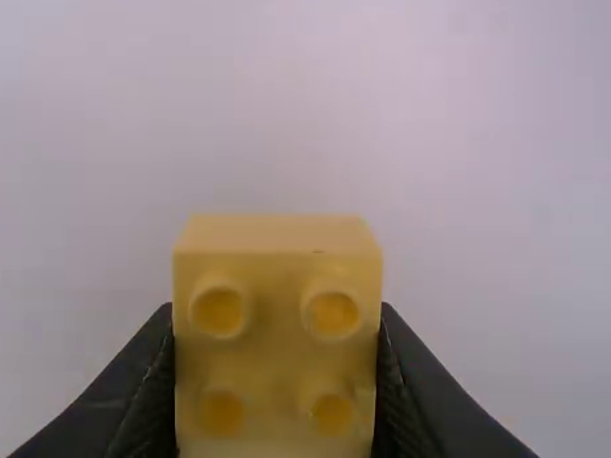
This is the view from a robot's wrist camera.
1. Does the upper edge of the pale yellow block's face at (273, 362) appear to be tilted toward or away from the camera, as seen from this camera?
toward
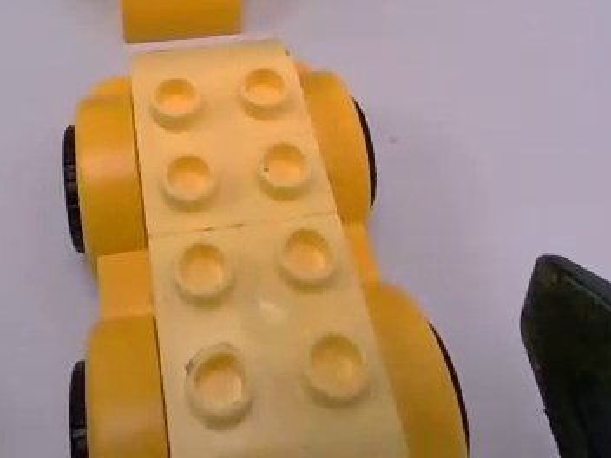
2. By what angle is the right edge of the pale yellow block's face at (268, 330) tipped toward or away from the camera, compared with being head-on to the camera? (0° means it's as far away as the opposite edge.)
away by 5°
